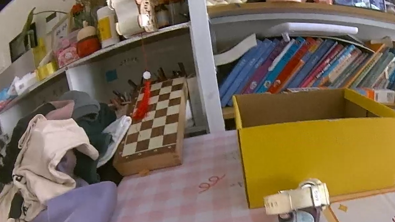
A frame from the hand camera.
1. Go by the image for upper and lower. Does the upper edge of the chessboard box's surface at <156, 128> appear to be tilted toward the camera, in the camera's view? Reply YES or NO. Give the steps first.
Normal (right, down, forward): x=-0.23, y=-0.75, z=-0.62
Result: NO
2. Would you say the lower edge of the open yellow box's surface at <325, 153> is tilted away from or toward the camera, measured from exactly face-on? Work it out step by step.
Normal (right, down, forward): x=-0.09, y=0.26, z=-0.96
Result: Away.
